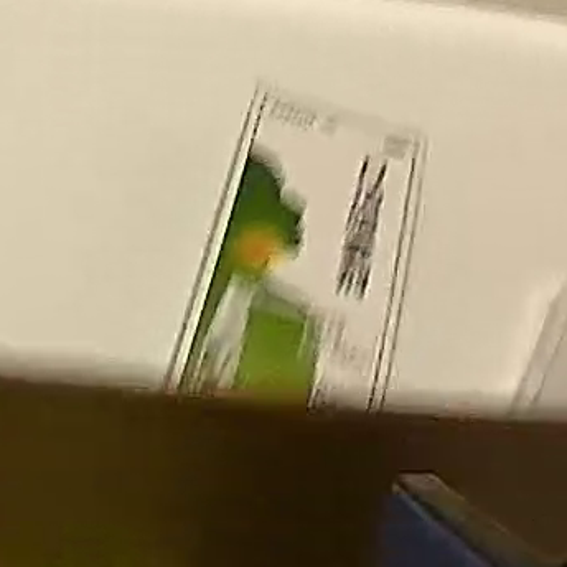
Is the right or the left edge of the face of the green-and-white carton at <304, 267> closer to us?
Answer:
The left edge
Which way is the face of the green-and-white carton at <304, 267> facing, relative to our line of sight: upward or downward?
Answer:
Upward
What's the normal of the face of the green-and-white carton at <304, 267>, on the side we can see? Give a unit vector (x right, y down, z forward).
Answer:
x=0.24, y=-0.55, z=-0.80
